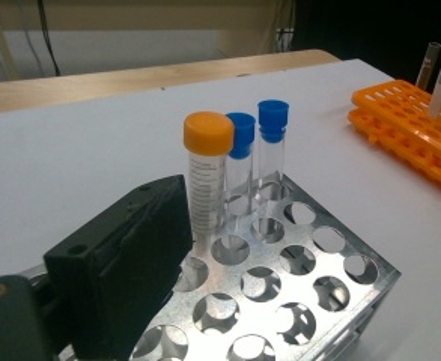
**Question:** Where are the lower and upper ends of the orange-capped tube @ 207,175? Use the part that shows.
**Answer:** 204,239 and 209,111

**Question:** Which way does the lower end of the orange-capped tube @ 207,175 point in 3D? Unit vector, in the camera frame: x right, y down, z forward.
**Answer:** (-0.05, 0.75, 0.66)

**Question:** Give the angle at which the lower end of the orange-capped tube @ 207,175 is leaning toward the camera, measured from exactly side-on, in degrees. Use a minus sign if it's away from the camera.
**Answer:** -42

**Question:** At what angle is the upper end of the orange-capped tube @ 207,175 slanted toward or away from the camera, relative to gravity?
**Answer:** 0 deg

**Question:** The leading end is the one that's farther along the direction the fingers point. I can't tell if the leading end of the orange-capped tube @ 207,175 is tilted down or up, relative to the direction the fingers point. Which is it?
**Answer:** Down

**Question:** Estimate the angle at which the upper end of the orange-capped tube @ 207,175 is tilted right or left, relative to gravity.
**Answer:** 1 deg right

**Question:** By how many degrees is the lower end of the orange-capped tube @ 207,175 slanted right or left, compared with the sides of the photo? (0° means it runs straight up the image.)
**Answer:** 2 deg left

